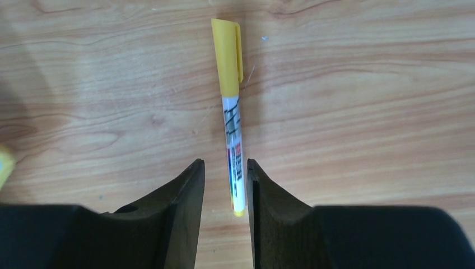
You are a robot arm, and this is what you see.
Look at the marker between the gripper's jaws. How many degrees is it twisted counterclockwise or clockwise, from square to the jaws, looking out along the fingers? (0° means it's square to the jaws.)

counterclockwise by 3°

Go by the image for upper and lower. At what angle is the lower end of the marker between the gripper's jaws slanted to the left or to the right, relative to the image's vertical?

to the right by 3°

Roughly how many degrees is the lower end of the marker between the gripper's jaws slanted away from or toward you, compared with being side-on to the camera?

away from me by 30°

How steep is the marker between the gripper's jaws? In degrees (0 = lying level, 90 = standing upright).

1°

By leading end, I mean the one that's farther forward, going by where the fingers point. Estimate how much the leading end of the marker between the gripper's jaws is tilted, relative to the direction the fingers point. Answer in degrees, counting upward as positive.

69

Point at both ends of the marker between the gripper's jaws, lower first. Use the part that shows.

(237, 216) and (227, 17)

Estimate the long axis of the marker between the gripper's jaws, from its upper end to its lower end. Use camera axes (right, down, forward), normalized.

[0.04, 0.87, 0.49]

